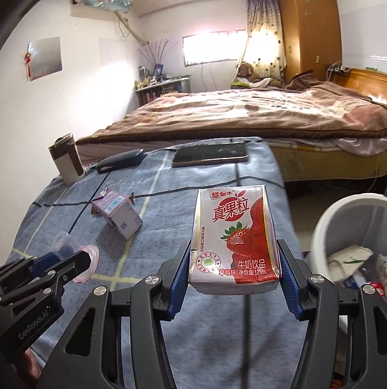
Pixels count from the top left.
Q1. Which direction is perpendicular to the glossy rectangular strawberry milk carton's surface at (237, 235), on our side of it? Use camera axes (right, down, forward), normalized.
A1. (-0.28, -0.62, -0.74)

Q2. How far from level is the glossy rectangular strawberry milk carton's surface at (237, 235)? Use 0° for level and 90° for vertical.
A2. 12°

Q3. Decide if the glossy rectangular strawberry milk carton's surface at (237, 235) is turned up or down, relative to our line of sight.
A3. up

